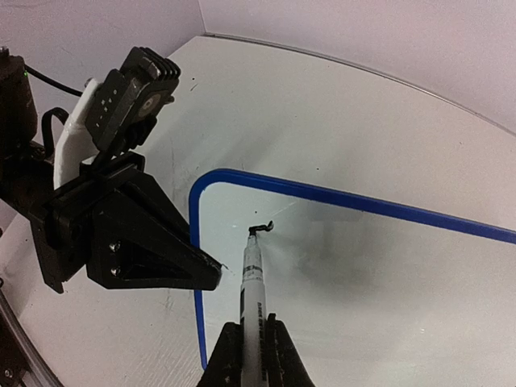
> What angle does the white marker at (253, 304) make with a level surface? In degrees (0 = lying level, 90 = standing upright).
36 degrees
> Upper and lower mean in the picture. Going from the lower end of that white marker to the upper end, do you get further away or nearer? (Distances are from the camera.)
further away
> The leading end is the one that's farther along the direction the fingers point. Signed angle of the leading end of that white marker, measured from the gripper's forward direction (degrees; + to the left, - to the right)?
0
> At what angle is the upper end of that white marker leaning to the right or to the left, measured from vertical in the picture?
left by 1 degree
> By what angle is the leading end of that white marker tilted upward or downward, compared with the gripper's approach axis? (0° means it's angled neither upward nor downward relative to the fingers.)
down by 4 degrees
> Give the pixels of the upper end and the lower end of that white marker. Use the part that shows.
(252, 221) and (255, 386)
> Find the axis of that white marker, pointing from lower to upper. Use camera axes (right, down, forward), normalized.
x=-0.03, y=-0.38, z=0.92
